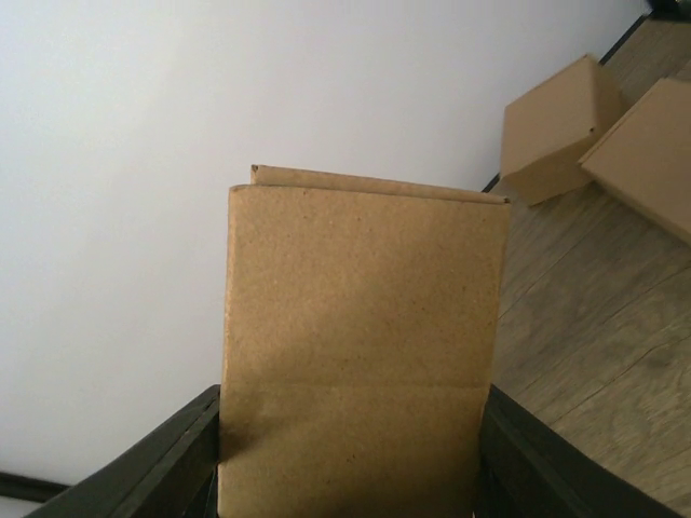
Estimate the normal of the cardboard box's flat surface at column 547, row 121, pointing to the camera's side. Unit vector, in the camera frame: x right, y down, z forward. x=-0.79, y=-0.44, z=-0.42
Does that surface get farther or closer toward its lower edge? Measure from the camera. Closer
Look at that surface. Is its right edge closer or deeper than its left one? Closer
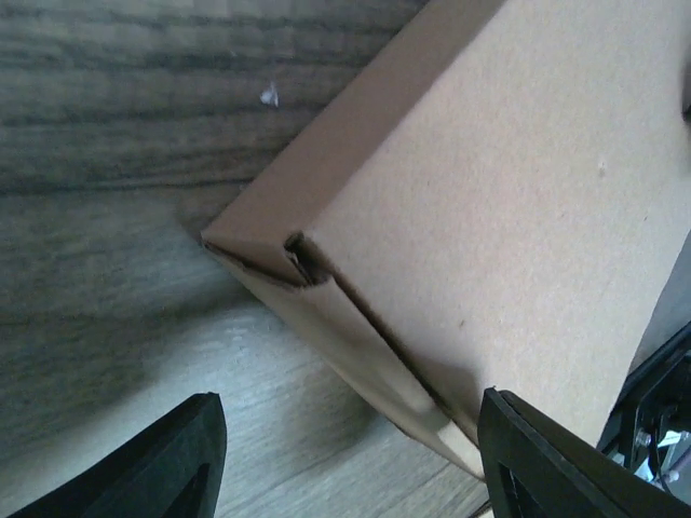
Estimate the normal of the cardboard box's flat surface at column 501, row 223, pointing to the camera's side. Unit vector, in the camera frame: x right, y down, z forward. x=0.56, y=0.11, z=-0.82
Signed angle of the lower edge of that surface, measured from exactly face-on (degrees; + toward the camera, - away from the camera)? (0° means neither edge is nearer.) -5
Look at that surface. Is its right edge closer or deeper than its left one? Deeper
